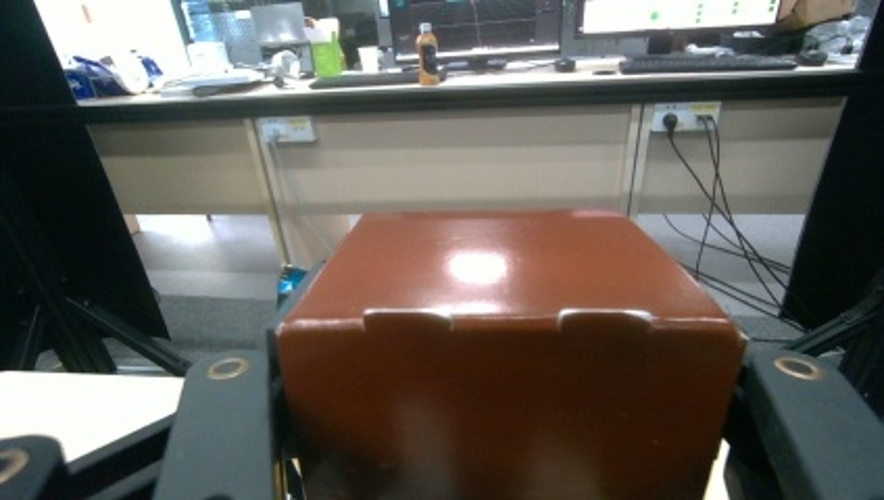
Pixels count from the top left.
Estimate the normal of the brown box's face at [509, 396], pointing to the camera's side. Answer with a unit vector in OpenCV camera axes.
(-0.05, 0.29, -0.96)

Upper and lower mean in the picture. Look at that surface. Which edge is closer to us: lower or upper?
upper

